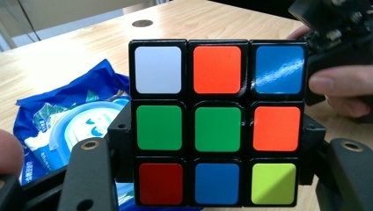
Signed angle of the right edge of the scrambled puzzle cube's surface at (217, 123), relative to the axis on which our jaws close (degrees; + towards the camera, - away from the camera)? 3
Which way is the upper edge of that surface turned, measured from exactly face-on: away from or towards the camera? towards
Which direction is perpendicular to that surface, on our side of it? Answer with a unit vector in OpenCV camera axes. (-0.05, 0.12, -0.99)
